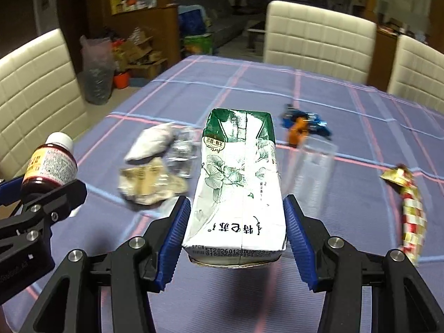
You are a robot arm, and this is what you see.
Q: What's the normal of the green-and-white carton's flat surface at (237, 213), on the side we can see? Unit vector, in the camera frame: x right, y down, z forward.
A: x=-0.01, y=-0.70, z=-0.72
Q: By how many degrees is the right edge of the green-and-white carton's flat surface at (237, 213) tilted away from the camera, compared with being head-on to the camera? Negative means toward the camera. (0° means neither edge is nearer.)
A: 3
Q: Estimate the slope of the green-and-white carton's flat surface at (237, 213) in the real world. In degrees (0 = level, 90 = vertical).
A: 0 degrees
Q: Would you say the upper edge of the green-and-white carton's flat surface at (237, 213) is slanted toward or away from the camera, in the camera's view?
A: Away from the camera
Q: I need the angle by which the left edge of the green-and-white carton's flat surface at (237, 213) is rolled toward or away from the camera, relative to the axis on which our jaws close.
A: Toward the camera by 2 degrees
